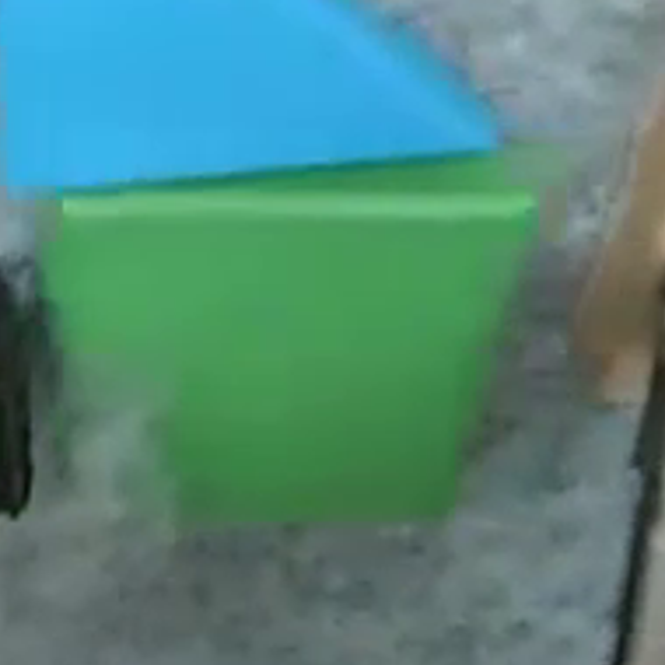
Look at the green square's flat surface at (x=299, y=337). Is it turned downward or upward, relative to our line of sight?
downward

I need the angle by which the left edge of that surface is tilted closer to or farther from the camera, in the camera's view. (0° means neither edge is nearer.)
closer to the camera by 8°

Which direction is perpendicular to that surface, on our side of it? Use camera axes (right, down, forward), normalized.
[0.11, 0.72, -0.68]

